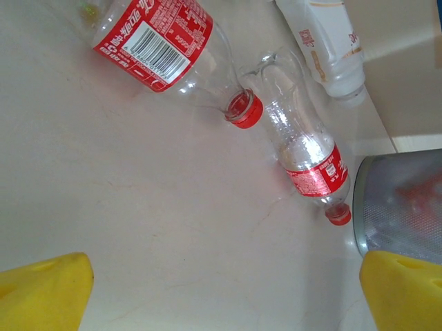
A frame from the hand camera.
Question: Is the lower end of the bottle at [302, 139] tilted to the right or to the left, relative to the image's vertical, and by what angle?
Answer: 25 degrees to the right

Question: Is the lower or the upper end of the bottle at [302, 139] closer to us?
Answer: The upper end

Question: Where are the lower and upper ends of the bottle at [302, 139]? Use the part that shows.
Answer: [342, 224] and [263, 56]

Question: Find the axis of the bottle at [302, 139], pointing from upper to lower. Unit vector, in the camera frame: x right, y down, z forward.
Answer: x=0.51, y=0.73, z=0.45

